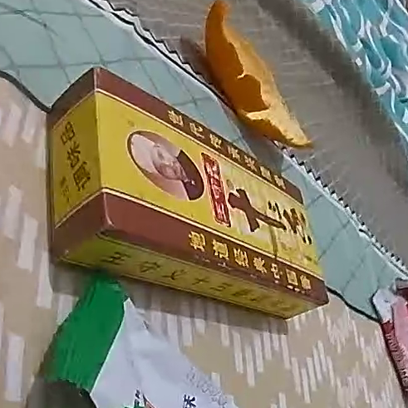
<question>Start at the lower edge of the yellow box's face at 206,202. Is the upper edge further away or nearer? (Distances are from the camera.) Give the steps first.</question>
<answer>Normal (right, down, forward): [0.75, -0.43, -0.50]
Result: Further away.</answer>
